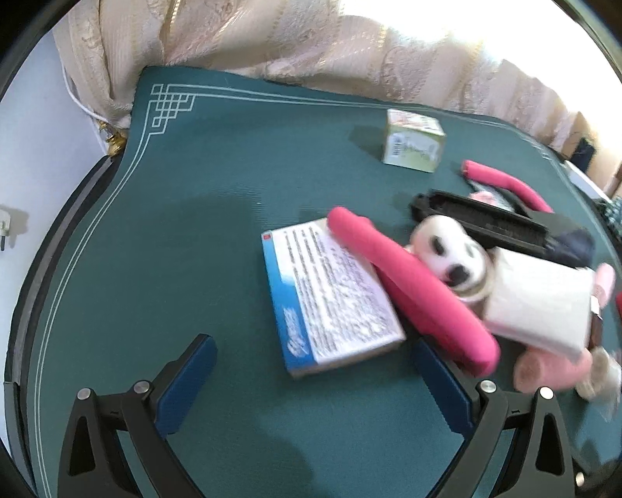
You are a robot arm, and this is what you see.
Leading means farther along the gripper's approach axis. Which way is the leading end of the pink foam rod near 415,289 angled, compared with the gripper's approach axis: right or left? Left.
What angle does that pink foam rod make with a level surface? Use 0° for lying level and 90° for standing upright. 1°.
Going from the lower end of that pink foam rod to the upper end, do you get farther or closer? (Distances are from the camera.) Farther.
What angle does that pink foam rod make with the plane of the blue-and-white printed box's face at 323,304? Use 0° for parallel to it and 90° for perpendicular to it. 1°.
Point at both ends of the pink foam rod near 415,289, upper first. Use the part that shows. 331,210 and 491,373
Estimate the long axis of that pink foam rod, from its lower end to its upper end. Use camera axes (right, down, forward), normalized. x=-0.57, y=-0.63, z=0.53
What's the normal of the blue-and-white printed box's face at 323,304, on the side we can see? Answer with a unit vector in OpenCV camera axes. x=-0.10, y=-0.62, z=-0.78
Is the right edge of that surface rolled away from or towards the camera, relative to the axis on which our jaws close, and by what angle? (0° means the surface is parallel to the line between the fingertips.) 6° towards.
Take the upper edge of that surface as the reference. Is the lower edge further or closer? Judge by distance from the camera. Closer.
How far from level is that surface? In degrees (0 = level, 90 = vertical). 3°.
